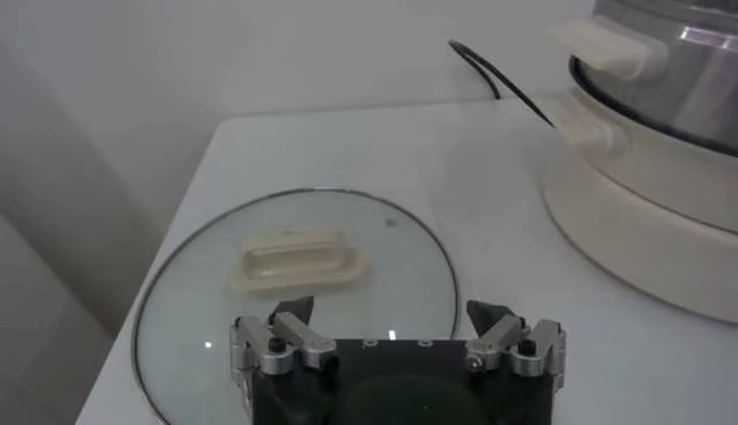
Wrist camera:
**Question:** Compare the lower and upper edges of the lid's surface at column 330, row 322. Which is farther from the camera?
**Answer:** upper

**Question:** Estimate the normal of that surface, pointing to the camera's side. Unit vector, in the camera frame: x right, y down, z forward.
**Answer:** x=-0.01, y=-0.74, z=-0.67

